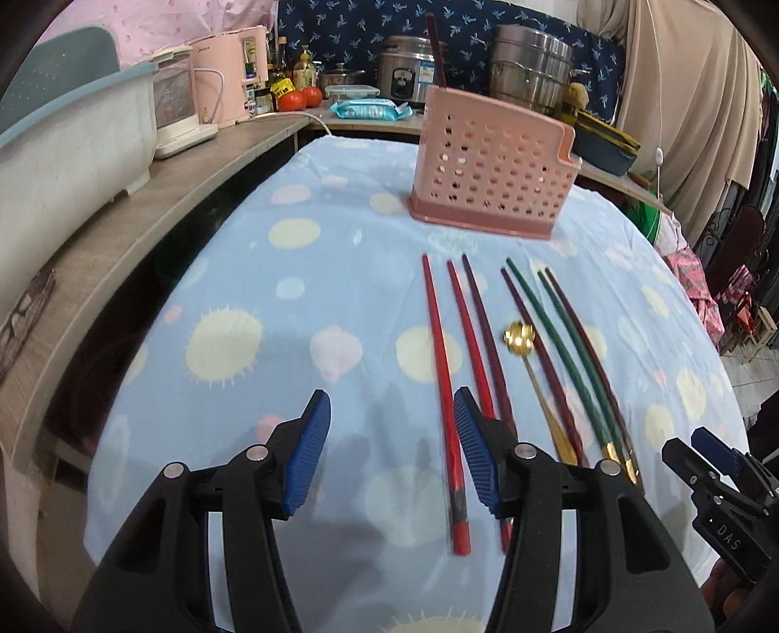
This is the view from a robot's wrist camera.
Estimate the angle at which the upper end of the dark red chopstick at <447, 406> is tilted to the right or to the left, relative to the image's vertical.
7 deg left
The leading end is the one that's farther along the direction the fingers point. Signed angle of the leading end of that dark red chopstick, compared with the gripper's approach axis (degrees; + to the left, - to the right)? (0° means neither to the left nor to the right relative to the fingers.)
2
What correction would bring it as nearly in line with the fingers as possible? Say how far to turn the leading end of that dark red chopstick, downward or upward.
Turn it 34 deg down
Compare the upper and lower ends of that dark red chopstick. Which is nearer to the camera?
Lower
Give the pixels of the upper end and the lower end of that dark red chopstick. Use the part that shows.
<423, 255> and <461, 555>
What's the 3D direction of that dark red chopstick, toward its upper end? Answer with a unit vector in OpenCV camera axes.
x=-0.02, y=-0.76, z=0.65
